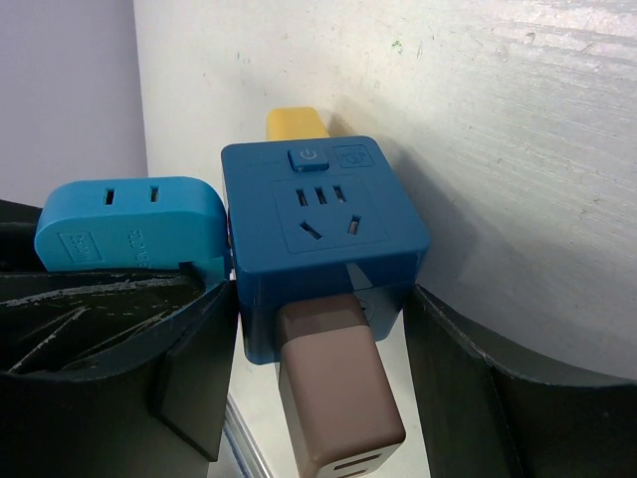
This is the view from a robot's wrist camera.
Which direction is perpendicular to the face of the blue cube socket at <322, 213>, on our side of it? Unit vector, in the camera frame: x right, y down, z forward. (0.09, -0.64, -0.76)
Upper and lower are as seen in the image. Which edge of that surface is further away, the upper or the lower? the upper edge
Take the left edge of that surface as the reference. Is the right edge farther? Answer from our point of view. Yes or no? yes
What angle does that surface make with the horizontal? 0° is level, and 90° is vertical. 77°
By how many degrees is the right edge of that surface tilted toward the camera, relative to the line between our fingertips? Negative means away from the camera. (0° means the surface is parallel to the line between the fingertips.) -6
